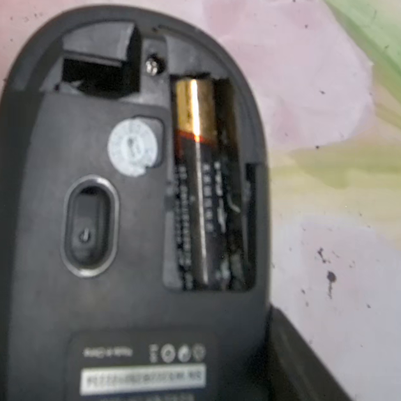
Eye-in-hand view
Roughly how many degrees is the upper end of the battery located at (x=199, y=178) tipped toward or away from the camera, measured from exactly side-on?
5 degrees away
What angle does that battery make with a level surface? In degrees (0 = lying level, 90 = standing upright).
4 degrees
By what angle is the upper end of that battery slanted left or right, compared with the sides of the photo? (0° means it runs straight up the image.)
3 degrees left
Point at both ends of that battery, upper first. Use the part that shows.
(x=193, y=77) and (x=205, y=289)
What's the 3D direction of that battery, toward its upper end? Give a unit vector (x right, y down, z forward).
x=-0.04, y=-1.00, z=0.04
